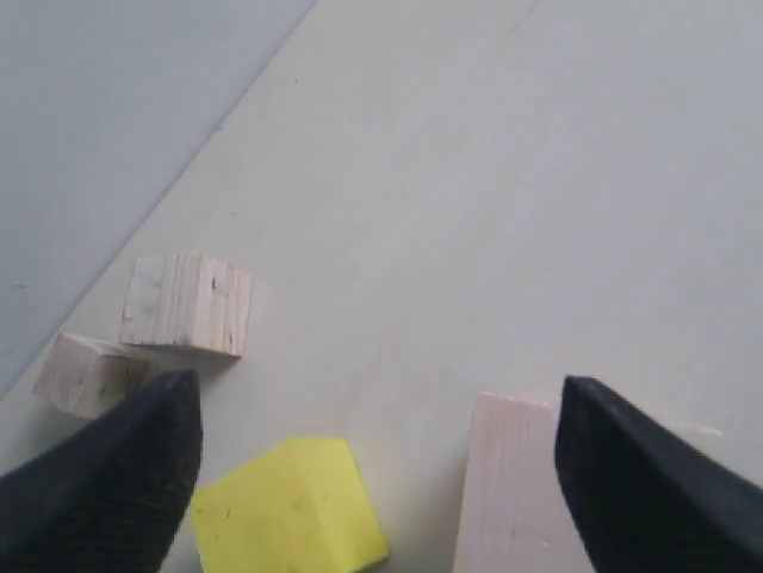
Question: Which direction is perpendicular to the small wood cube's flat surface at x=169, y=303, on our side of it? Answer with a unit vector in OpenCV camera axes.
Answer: (-0.35, -0.27, -0.90)

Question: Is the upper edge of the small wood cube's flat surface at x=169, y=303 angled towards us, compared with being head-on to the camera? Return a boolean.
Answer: False

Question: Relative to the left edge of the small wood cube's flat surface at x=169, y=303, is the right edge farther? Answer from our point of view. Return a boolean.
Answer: False

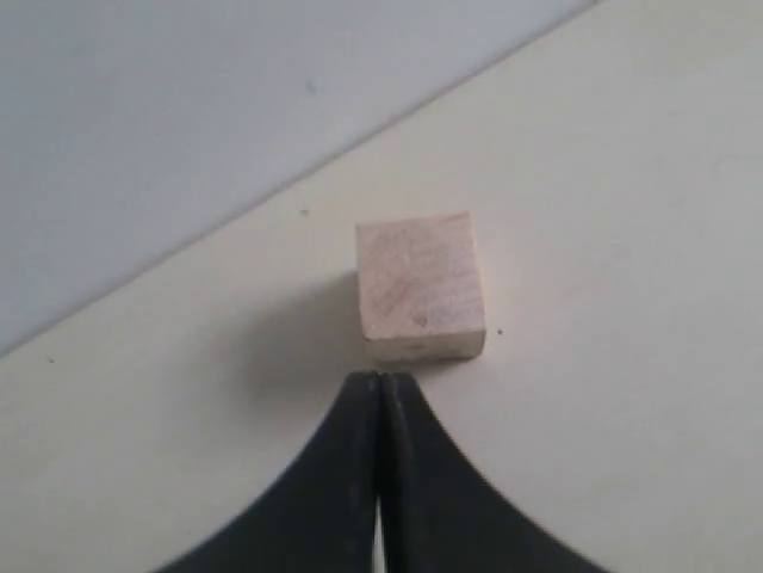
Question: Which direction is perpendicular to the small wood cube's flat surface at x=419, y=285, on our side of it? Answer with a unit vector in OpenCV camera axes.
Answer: (-0.08, -0.27, -0.96)

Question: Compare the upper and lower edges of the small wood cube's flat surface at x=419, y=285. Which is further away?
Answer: Upper.

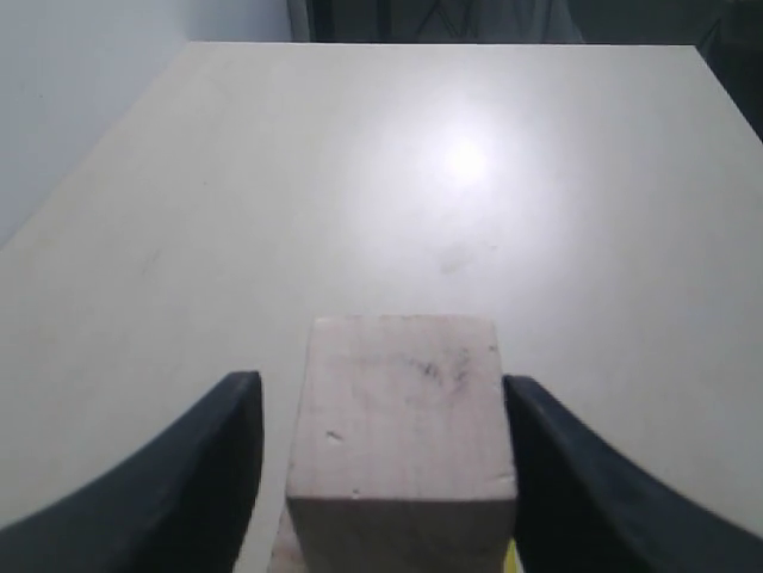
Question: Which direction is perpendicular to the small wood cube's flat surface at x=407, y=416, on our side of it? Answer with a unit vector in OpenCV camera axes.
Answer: (-0.07, -0.73, -0.68)

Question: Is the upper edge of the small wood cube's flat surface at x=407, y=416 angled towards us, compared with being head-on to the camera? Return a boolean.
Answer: False

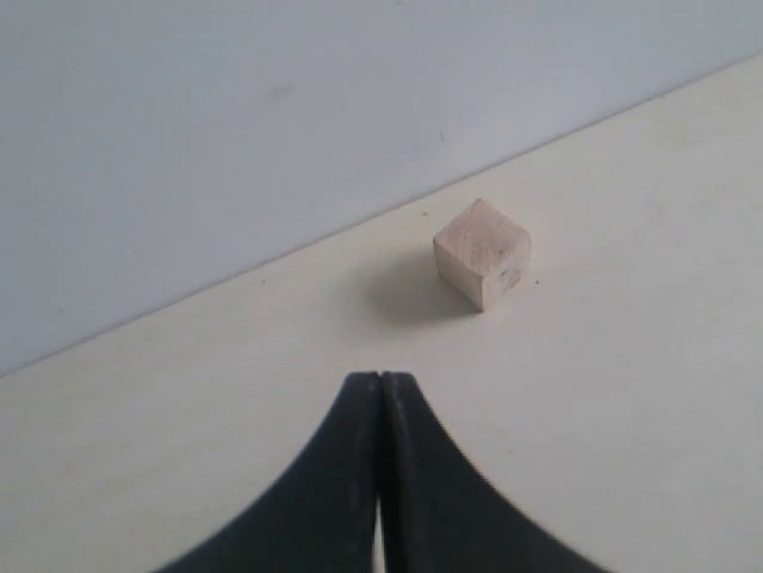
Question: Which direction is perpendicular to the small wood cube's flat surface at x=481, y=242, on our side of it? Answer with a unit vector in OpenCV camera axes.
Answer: (-0.17, -0.47, -0.86)

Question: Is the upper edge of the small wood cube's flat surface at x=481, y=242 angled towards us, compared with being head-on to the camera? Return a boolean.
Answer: False

